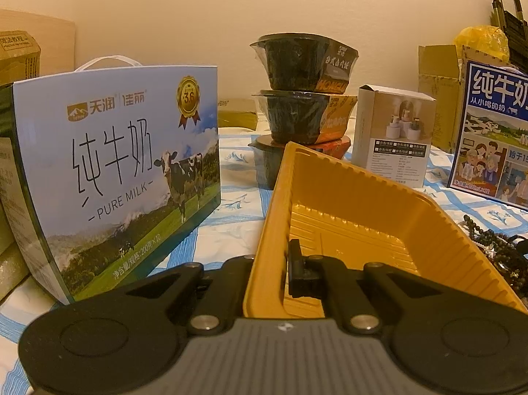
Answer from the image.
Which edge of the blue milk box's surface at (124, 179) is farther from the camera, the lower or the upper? Lower.
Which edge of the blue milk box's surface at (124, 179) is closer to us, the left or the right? Left.
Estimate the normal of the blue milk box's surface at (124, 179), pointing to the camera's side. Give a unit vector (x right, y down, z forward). (0.95, 0.15, -0.29)
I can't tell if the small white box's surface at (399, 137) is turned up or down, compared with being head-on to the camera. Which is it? Down.
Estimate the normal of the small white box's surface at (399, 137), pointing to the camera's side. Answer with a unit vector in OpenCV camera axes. (-0.13, 0.40, -0.91)
